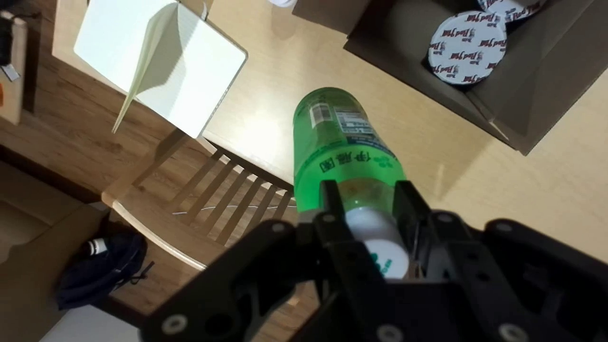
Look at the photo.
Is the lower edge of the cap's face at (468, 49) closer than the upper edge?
no
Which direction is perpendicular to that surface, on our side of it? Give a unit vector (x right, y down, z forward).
x=-0.20, y=0.47, z=-0.86
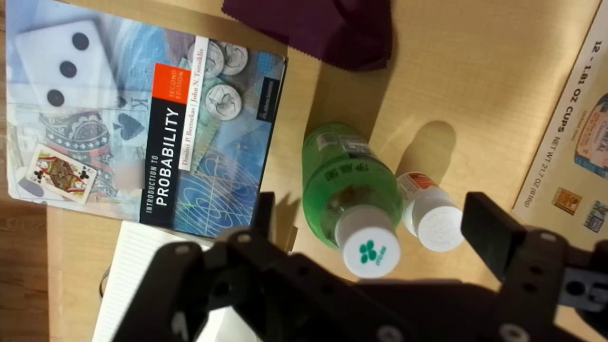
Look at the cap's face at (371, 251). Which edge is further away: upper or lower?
the lower edge
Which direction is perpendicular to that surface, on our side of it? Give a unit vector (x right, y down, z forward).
x=0.03, y=0.26, z=-0.97
